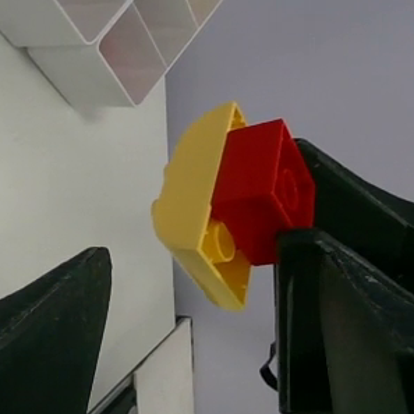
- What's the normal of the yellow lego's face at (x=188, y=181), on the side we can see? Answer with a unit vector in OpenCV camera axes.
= [-0.40, -0.64, -0.65]
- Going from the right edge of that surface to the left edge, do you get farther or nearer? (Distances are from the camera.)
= Farther
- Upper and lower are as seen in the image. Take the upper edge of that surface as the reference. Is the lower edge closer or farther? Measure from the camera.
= Closer
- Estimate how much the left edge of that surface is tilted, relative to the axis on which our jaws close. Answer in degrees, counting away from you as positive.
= 22
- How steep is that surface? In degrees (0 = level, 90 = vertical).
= 80°
